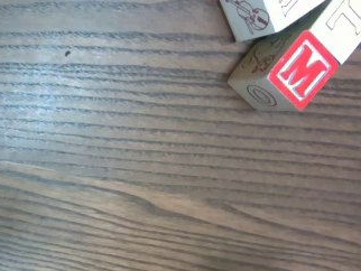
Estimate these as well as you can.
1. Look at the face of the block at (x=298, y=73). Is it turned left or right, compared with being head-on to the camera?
right
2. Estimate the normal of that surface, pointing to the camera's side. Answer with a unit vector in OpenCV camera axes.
(0.52, 0.08, -0.85)
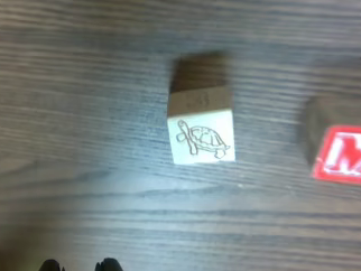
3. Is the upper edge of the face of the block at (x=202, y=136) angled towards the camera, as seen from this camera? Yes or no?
yes
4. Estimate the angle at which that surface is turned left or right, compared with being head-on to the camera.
left by 3 degrees
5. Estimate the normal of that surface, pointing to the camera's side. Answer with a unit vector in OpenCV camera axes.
(-0.09, 0.45, -0.89)
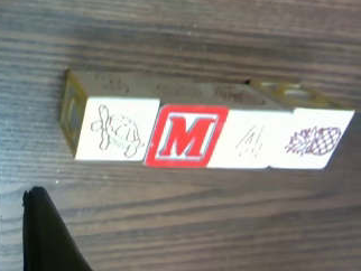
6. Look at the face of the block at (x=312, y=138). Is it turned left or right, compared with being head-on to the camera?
right
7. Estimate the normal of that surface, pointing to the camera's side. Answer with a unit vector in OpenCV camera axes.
(0.48, 0.51, -0.71)
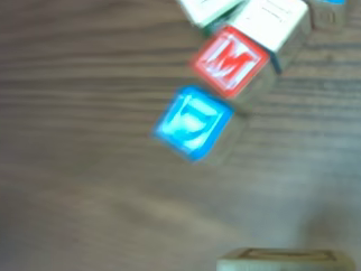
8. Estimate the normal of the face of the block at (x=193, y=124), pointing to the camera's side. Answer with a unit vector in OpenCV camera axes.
(-0.40, -0.19, -0.89)
